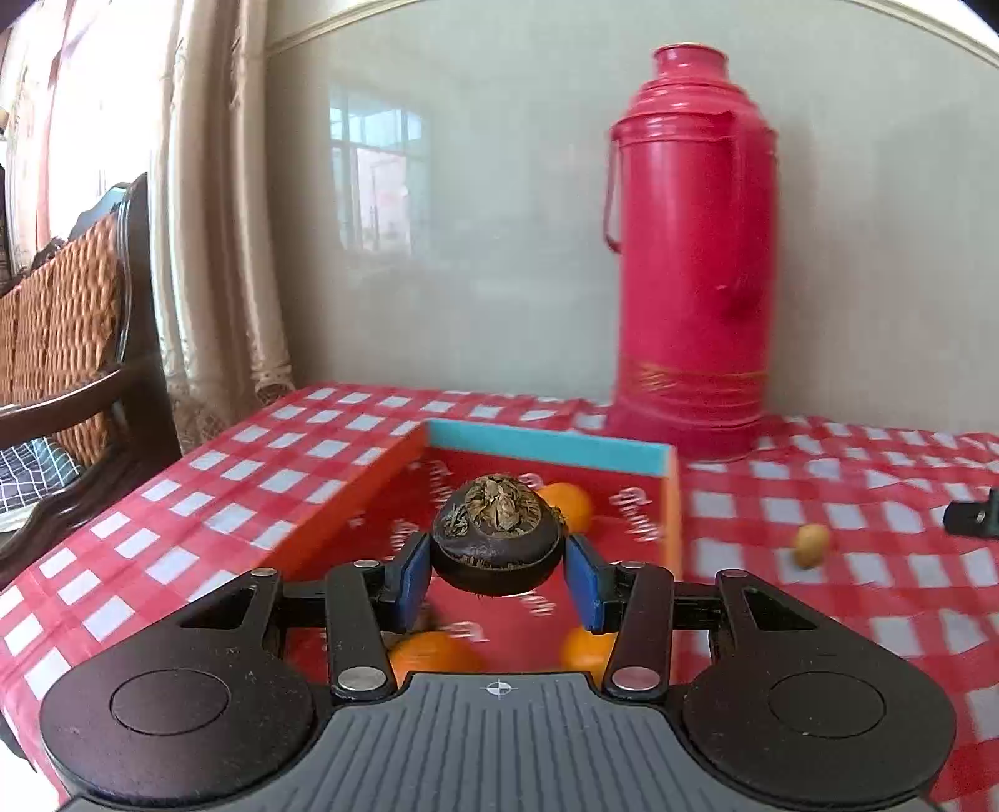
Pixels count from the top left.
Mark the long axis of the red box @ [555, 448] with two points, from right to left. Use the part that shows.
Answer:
[683, 465] and [426, 431]
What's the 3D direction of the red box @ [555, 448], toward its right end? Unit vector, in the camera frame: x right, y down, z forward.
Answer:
(0.94, 0.10, -0.33)
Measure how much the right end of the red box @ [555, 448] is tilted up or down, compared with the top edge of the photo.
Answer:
down by 8 degrees
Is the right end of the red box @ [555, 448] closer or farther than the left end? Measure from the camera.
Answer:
closer
